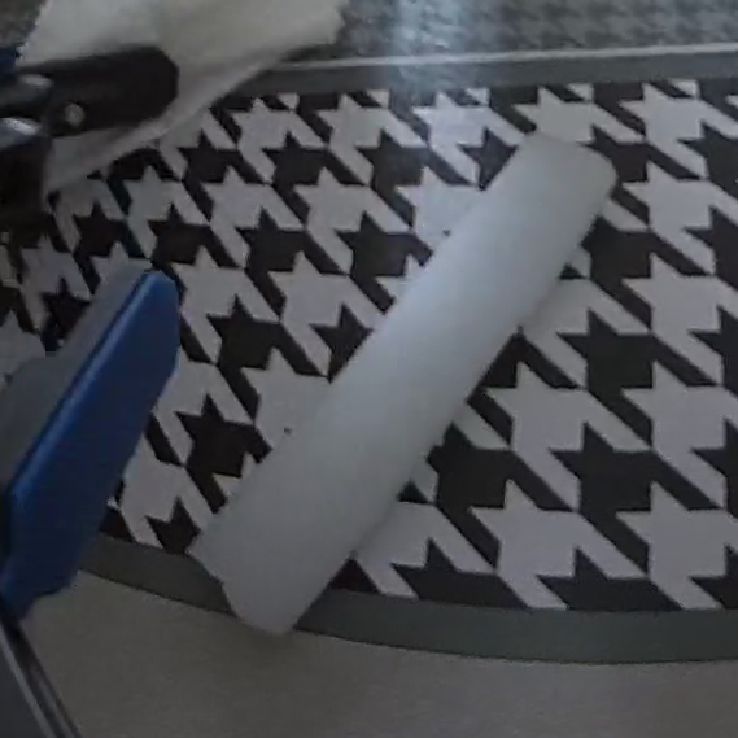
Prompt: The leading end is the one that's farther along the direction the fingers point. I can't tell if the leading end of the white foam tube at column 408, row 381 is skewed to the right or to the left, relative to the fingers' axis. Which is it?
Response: to the right

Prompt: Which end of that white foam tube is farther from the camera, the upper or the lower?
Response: the upper end

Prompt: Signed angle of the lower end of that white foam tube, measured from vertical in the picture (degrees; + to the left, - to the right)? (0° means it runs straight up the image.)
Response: 39

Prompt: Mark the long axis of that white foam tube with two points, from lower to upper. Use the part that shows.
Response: column 221, row 603 and column 585, row 146

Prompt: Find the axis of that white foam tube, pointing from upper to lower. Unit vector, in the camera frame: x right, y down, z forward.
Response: (-0.62, 0.77, -0.19)

